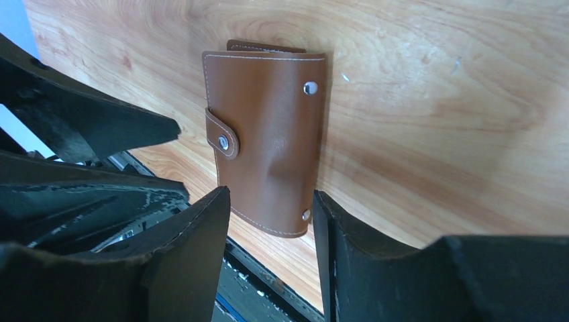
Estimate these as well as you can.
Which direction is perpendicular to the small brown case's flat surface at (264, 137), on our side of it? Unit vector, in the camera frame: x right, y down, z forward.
(-0.56, 0.32, -0.76)
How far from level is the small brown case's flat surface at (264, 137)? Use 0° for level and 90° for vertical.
6 degrees
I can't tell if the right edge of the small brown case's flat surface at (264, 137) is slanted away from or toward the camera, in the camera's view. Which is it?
toward
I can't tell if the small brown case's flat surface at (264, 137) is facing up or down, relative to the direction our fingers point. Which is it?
up
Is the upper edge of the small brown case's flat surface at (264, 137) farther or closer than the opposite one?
closer
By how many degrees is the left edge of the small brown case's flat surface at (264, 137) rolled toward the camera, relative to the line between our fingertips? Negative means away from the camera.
-34
